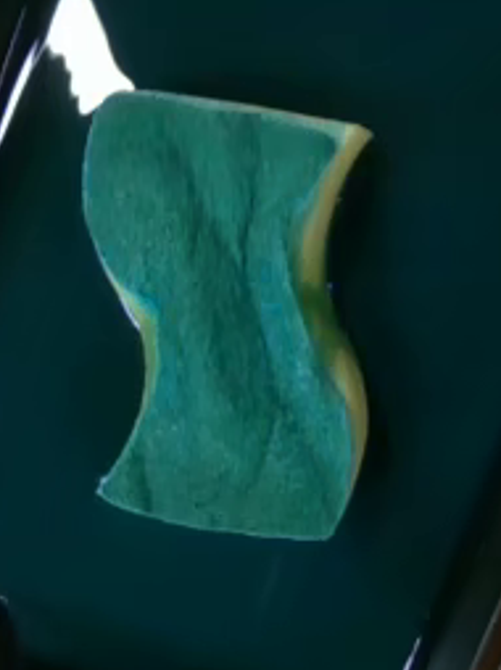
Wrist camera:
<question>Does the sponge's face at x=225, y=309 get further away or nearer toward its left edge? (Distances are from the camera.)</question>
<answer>Further away</answer>
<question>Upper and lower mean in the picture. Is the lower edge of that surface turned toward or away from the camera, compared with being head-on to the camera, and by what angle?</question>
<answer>6 degrees away from the camera</answer>
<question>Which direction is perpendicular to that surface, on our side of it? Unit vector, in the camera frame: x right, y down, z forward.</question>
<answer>(-0.16, 0.13, -0.98)</answer>
